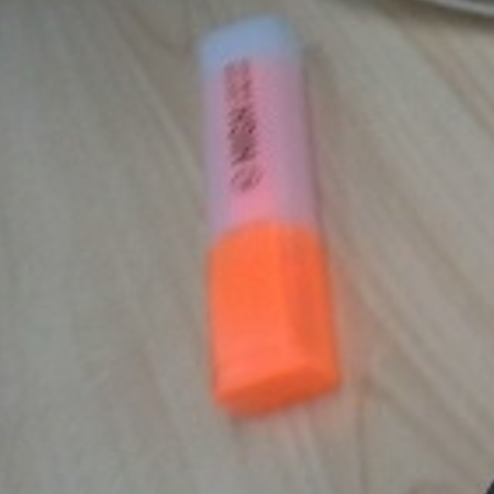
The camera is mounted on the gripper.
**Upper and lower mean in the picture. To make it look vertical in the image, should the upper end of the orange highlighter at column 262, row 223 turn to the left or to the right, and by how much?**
turn it right by 5 degrees

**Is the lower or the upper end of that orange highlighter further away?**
upper

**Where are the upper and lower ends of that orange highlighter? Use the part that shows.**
column 244, row 14 and column 278, row 412

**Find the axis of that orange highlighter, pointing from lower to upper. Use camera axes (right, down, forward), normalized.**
x=-0.02, y=-0.74, z=0.67

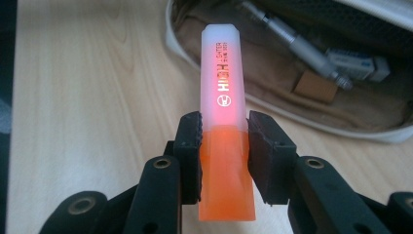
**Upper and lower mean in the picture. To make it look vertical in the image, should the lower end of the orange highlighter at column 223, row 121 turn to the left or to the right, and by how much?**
turn it left by 2 degrees

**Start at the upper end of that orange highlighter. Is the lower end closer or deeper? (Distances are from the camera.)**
closer

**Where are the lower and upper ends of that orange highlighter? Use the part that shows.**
column 227, row 220 and column 219, row 24

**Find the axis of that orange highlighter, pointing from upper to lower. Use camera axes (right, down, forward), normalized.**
x=0.00, y=0.89, z=-0.45

